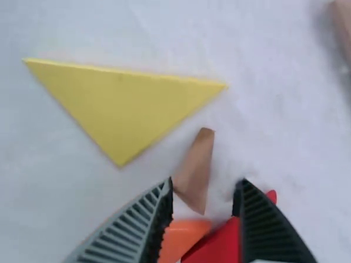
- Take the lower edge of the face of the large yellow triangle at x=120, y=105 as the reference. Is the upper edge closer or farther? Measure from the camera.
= closer
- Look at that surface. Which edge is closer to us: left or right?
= right
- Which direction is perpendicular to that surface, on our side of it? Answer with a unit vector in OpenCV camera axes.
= x=-0.21, y=0.26, z=-0.94
